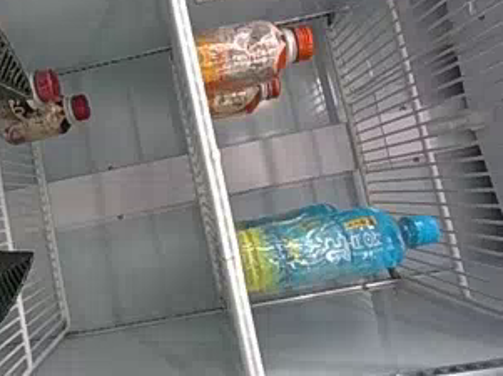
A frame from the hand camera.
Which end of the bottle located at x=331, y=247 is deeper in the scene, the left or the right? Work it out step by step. Ends: right x=439, y=228; left x=241, y=263
Axis, left to right (right, down, forward): x=0.96, y=-0.19, z=0.20
Result: right
